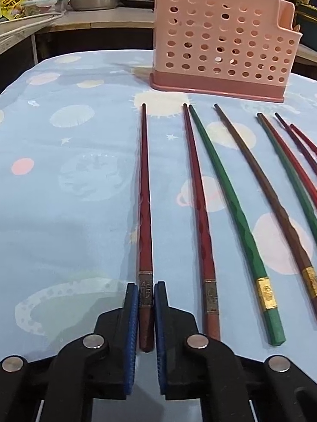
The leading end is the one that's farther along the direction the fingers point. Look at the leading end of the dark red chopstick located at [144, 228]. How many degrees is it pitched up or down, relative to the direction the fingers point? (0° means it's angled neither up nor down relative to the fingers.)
Up by 35 degrees.
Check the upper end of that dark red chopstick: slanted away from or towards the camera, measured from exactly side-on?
Away from the camera.
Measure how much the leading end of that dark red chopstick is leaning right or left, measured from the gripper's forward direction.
Left by 1 degree.
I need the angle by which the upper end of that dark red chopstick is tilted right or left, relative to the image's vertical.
Left by 1 degree.
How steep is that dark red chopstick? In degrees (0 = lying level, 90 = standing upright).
2 degrees.
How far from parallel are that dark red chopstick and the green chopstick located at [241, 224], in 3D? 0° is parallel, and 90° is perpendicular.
5 degrees.
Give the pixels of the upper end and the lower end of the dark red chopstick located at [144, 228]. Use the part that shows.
[143, 103] and [146, 352]
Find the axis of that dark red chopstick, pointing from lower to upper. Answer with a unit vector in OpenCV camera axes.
x=-0.04, y=-0.74, z=0.67
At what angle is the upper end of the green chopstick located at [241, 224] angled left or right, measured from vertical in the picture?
Left by 20 degrees.
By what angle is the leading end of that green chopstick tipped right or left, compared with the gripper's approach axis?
Left by 7 degrees.
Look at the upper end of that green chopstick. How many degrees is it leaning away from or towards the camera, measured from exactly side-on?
Away from the camera by 41 degrees.
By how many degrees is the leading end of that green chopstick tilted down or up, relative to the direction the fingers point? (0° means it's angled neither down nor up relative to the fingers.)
Up by 37 degrees.
